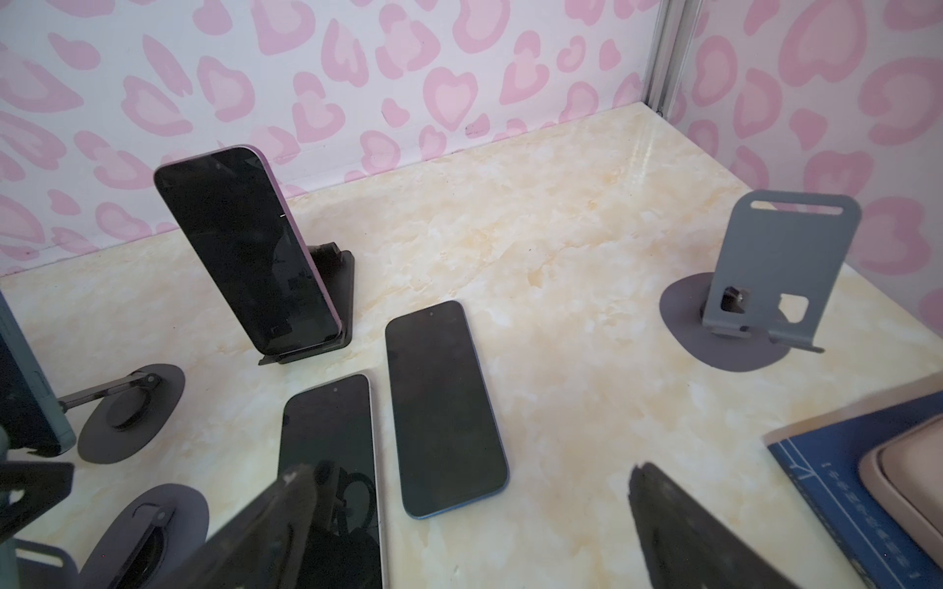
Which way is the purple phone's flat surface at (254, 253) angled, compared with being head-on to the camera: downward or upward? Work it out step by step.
Normal (right, down, forward): [0.13, 0.47, -0.87]
Result: Downward
